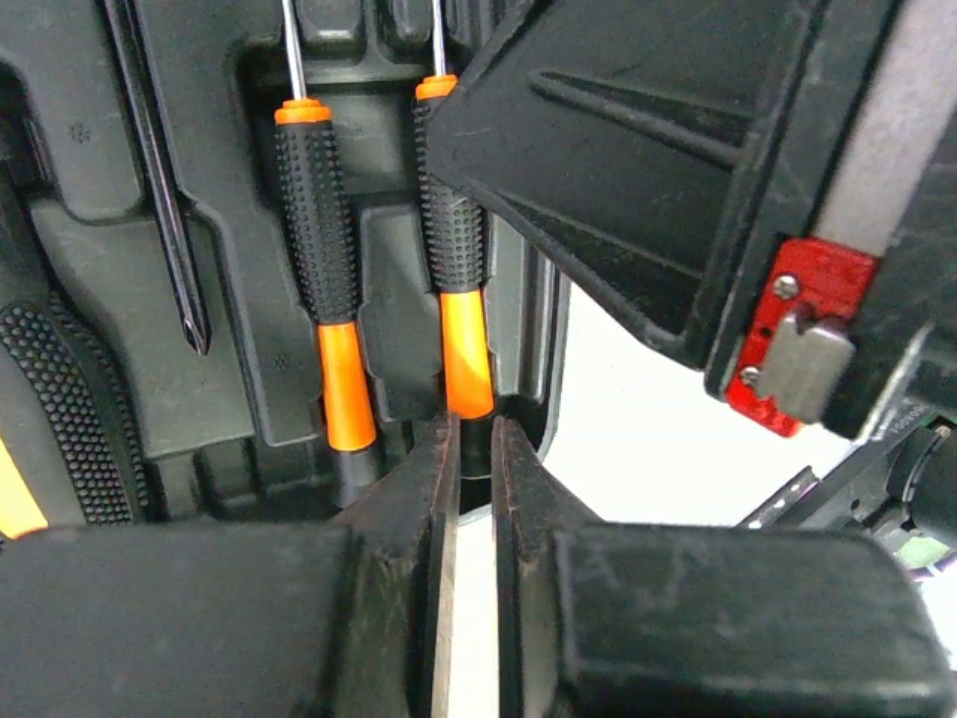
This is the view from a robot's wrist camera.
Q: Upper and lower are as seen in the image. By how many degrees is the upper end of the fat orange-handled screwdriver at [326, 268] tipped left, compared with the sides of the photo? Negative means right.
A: 9
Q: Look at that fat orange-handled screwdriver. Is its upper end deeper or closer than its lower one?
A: Closer.
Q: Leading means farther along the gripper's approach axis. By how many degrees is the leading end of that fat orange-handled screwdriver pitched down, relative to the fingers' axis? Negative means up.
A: -64
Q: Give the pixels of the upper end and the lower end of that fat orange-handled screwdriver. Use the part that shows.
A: [285, 0] and [363, 501]
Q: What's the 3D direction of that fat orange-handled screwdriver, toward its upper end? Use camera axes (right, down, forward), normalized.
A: [-0.05, -0.91, -0.40]
